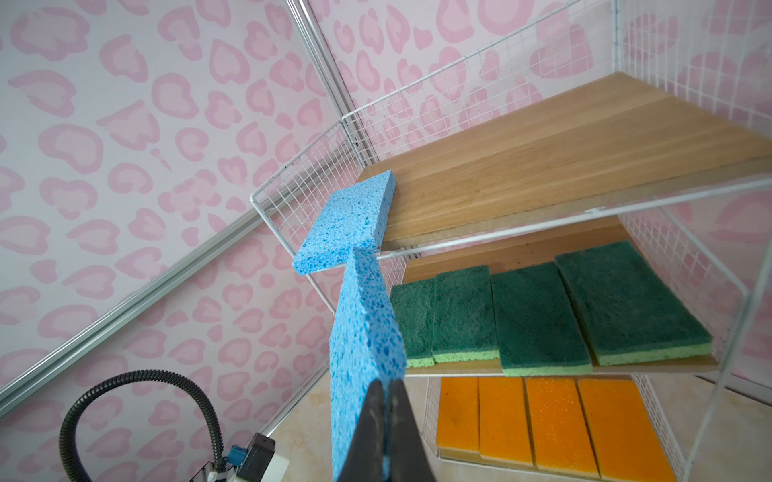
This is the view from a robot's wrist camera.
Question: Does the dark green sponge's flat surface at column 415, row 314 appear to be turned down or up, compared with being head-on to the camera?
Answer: Up

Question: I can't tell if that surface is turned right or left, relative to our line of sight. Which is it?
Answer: Left

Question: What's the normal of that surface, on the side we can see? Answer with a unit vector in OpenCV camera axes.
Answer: x=-0.42, y=-0.77, z=-0.49

